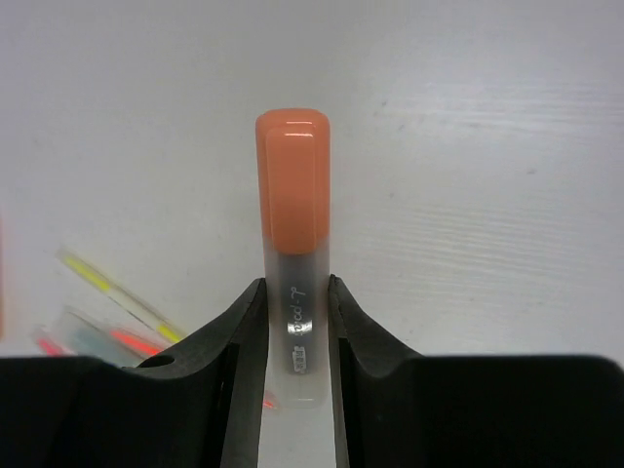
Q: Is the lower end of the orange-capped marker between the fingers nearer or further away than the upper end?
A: further away
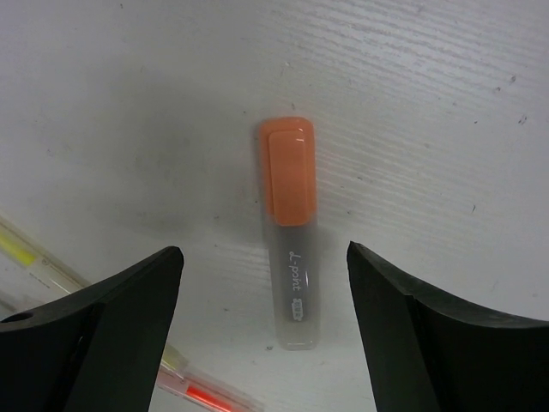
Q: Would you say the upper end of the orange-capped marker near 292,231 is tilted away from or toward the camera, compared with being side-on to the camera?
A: toward
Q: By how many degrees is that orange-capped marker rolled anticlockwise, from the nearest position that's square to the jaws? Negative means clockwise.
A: 4
